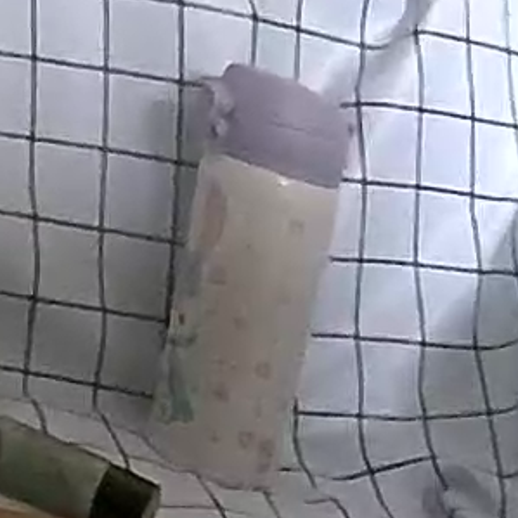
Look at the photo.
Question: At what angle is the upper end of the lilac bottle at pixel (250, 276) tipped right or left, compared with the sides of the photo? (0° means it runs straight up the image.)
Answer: 10 degrees right.

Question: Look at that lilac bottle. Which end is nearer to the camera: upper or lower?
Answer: The upper end.

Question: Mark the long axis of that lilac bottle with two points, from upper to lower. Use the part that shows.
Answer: (279, 76) and (209, 478)

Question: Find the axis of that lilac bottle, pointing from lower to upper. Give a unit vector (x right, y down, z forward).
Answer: (0.24, -0.96, -0.16)

